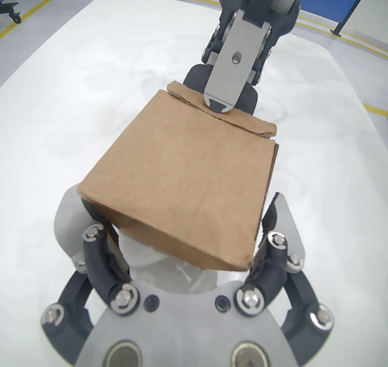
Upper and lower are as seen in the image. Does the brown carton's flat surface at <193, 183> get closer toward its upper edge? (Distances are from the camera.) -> No
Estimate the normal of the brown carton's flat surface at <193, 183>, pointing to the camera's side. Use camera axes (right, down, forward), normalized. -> (0.14, -0.45, -0.88)
